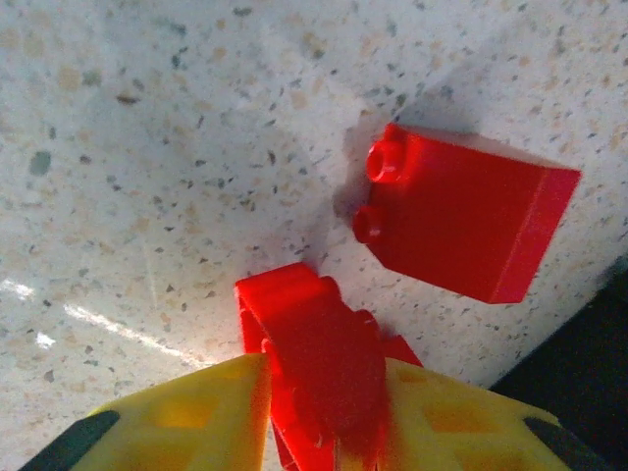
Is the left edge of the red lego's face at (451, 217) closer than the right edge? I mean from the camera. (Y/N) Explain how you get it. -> Normal (right, down, forward): (-0.47, 0.26, -0.84)
Result: N
